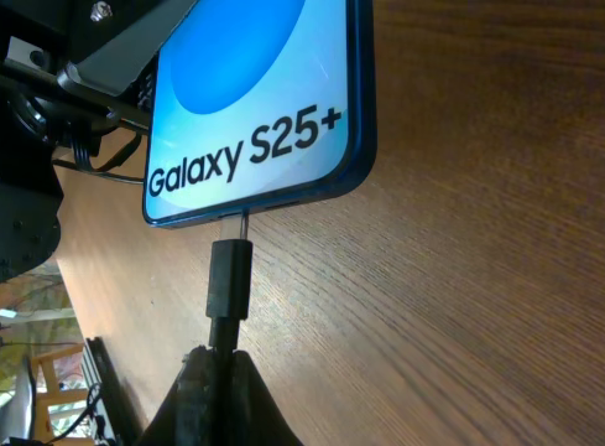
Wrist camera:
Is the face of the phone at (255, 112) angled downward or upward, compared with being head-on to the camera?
up

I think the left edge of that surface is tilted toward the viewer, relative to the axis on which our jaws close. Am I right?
no

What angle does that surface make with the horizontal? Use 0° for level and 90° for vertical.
10 deg

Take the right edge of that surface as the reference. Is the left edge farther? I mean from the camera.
yes

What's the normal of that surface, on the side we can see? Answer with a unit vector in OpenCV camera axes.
[-0.59, -0.16, -0.79]

